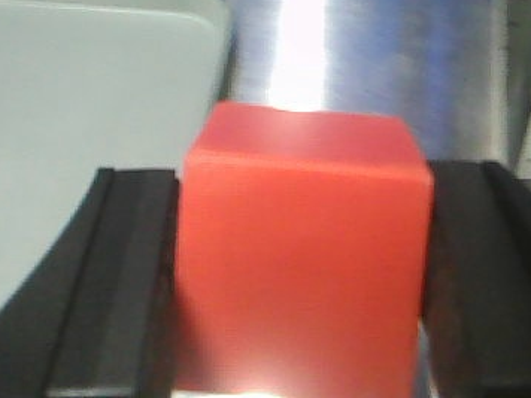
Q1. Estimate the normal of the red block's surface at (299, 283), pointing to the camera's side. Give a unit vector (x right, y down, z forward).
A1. [-0.02, 0.36, -0.93]

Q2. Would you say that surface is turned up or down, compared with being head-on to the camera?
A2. down

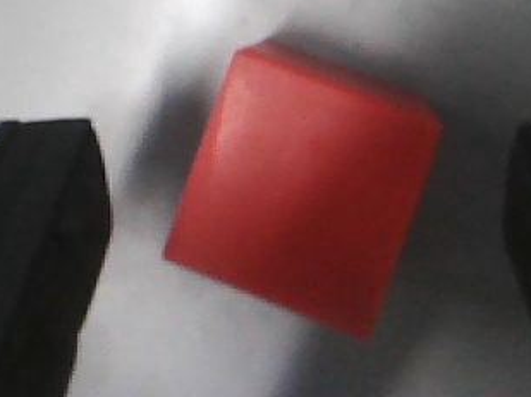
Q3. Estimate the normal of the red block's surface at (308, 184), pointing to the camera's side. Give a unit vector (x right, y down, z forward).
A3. [-0.16, 0.22, -0.96]

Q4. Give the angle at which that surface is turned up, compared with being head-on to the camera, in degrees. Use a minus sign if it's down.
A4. -12

